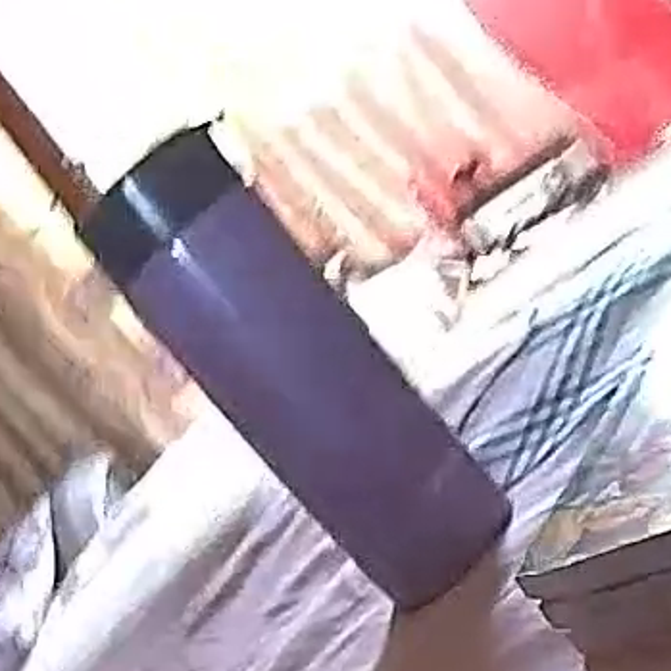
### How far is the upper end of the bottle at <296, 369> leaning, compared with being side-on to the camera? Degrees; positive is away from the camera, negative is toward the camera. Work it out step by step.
Ends: upper <131, 163>; lower <473, 570>
Axis, lower to upper (right, down, forward): x=-0.65, y=-0.75, z=-0.10
Result: -6

